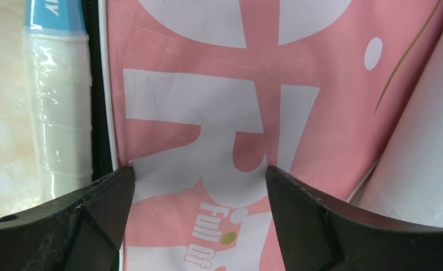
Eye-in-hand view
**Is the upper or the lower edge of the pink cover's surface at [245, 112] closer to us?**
upper

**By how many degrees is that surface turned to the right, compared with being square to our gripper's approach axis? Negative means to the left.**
7

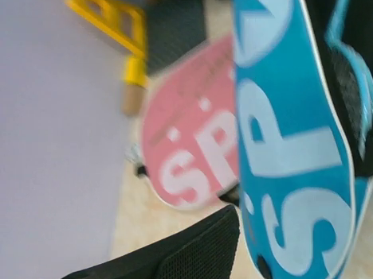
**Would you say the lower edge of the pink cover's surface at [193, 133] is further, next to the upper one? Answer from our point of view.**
no

